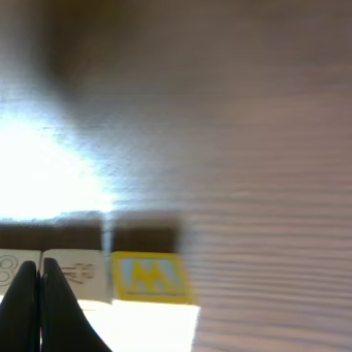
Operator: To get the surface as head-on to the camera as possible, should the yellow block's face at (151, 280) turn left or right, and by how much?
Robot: Turn it 12 deg left.
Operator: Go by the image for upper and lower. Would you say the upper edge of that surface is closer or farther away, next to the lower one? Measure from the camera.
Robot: Farther away.
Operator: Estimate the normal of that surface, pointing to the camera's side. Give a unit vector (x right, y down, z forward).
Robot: x=0.14, y=-0.88, z=-0.46
